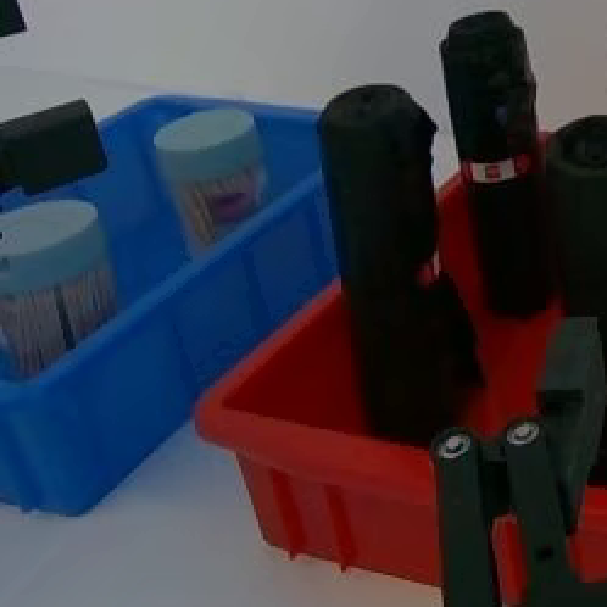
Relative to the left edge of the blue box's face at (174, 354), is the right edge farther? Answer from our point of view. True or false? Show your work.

Normal (right, down, forward): x=0.80, y=0.24, z=-0.55
Result: True

